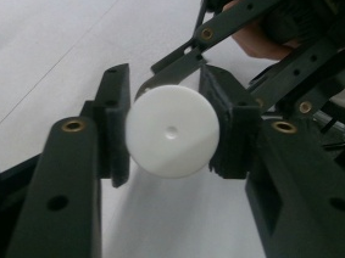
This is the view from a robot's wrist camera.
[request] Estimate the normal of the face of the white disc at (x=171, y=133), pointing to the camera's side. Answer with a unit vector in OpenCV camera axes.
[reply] x=0.05, y=0.11, z=-0.99
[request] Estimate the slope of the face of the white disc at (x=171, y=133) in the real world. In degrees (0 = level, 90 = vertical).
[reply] 43 deg
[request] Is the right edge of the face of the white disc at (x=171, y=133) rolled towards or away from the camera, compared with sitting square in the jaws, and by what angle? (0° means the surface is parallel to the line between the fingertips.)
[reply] Towards by 3 deg
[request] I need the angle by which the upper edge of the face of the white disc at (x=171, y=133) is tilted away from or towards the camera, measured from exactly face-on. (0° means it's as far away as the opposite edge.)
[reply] Towards by 7 deg
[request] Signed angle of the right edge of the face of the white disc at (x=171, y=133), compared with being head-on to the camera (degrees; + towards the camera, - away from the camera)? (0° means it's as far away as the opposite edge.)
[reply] -3
